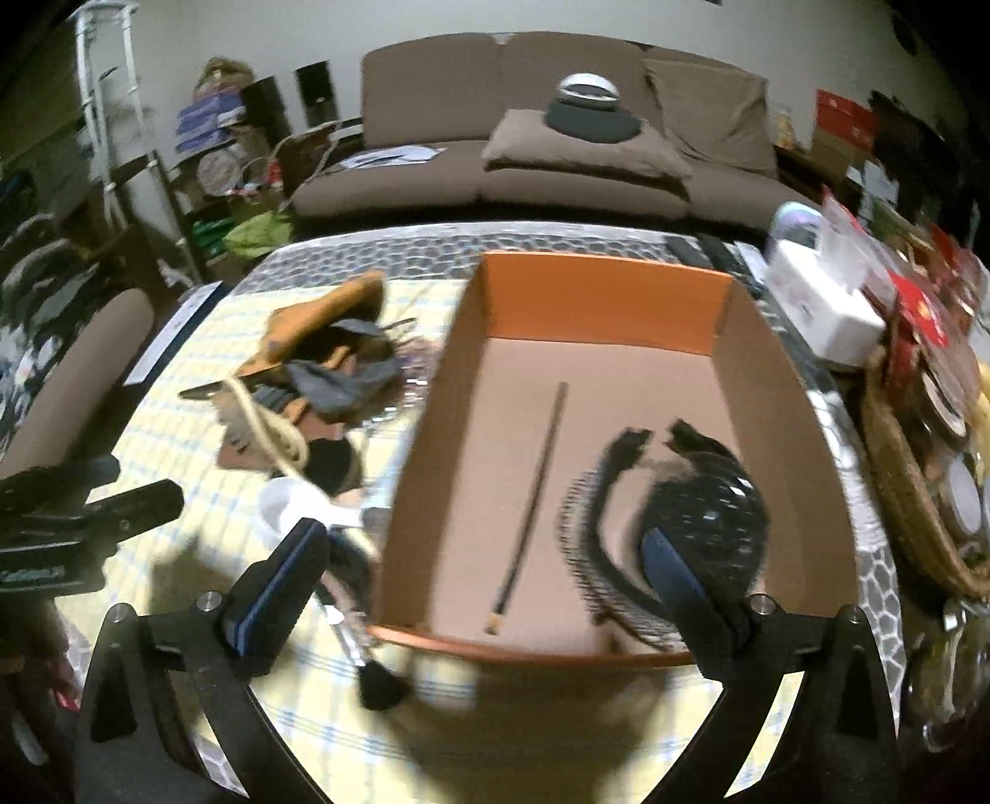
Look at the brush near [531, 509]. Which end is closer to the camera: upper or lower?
Lower.
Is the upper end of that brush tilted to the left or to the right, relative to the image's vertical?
Right.
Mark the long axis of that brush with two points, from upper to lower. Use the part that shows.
[564, 381] and [492, 635]
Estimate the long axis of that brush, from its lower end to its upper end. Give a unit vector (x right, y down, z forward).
(0.29, -0.73, 0.62)
